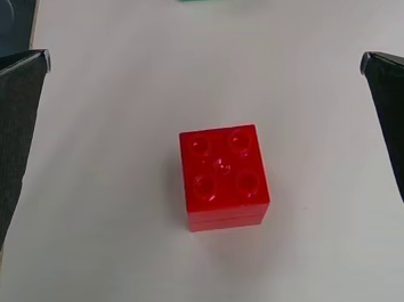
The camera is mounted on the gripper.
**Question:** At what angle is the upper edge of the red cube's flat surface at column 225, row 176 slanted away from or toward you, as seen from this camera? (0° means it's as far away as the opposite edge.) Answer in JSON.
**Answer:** {"direction": "away", "degrees": 17}

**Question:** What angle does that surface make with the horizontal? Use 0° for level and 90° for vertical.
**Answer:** 1 deg

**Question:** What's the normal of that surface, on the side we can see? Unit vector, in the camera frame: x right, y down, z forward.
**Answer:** (-0.03, -0.34, -0.94)

